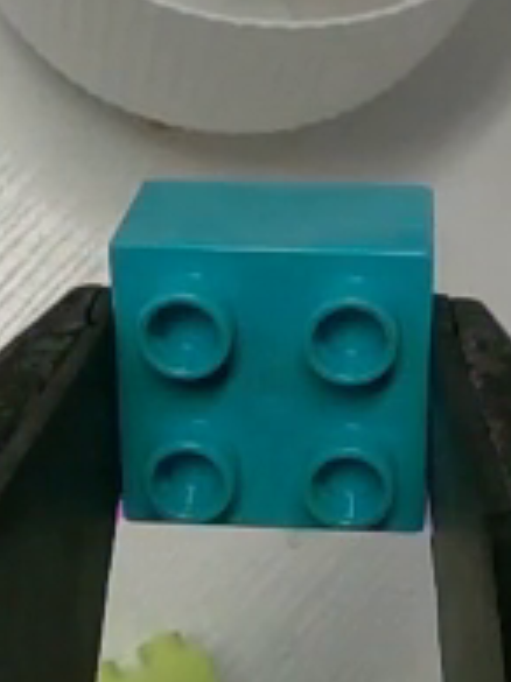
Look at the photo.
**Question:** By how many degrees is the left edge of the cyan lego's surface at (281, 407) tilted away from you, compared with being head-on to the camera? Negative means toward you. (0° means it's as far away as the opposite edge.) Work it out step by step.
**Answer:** Normal (right, down, forward): [-0.11, 0.35, -0.93]
Result: 6

